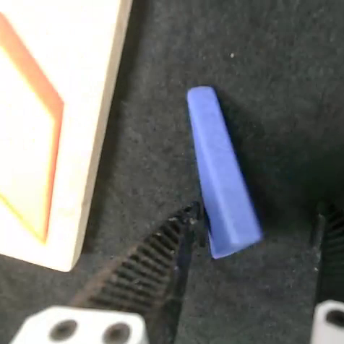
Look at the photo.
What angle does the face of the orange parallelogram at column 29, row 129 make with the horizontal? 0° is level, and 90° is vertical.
3 degrees
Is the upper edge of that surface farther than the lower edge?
nope
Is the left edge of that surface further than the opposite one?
yep
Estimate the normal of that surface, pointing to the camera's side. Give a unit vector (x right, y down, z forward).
(-0.20, 0.42, -0.89)
